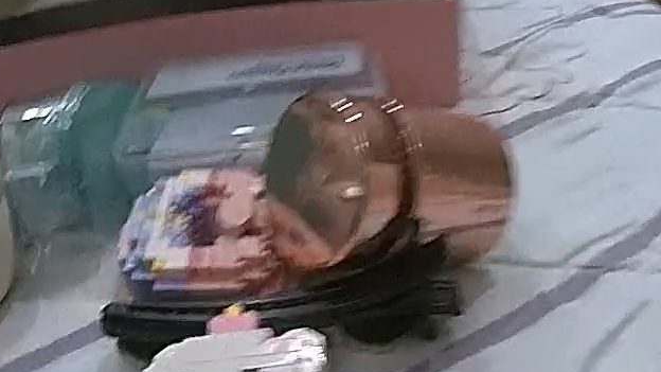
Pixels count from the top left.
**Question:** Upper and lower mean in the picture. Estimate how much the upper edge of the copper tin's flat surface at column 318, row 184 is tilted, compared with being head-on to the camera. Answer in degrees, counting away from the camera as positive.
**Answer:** -1

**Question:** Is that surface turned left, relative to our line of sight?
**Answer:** yes

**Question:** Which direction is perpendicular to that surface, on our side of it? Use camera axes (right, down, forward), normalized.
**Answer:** (-0.79, 0.01, -0.61)

